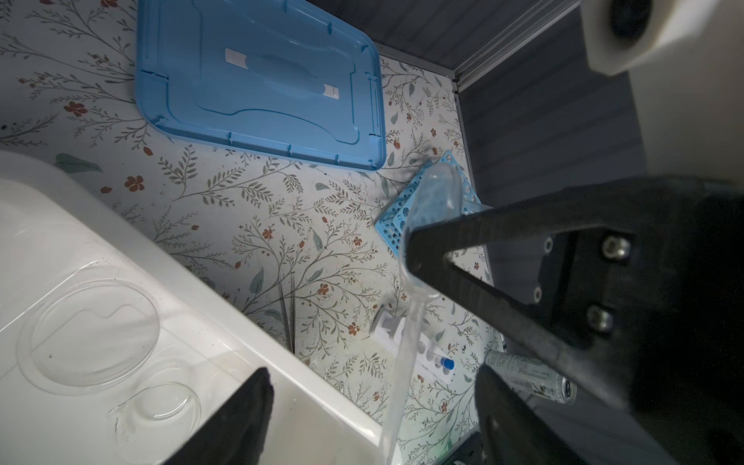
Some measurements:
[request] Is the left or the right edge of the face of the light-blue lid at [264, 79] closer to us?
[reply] Left.
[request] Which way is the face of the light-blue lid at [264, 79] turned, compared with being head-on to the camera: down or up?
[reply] Up.
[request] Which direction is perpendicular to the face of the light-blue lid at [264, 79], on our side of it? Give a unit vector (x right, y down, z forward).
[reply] (0.56, -0.15, -0.82)
